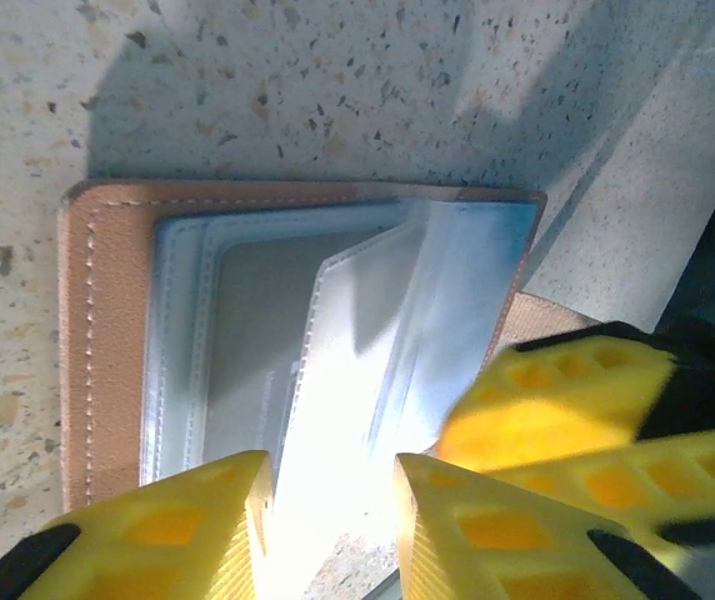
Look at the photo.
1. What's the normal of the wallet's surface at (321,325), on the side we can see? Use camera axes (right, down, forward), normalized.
[0.75, 0.38, -0.54]
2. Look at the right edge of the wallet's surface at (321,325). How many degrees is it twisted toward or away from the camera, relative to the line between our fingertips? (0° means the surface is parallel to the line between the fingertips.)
Away from the camera by 47 degrees.
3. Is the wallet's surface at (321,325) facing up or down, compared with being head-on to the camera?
Down.
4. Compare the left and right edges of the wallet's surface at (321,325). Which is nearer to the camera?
The left edge.
